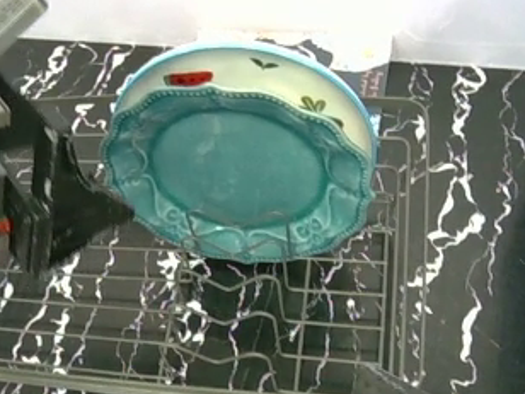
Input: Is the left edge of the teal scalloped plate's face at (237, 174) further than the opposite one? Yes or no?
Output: Yes
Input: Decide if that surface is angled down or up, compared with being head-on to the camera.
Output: Down
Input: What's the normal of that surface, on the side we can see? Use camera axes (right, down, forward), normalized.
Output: (-0.13, 0.74, -0.66)
